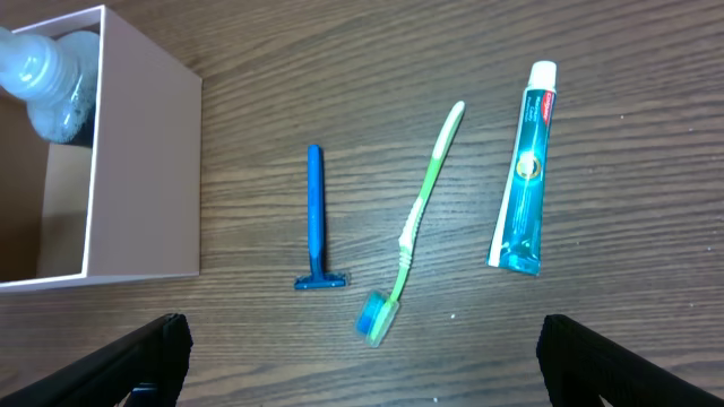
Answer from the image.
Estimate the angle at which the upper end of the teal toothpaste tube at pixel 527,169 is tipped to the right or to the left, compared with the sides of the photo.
9° right

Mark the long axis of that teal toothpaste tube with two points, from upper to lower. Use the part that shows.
543,61 and 511,270

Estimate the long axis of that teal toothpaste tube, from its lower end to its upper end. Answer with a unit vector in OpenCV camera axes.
x=0.18, y=-0.98, z=0.07

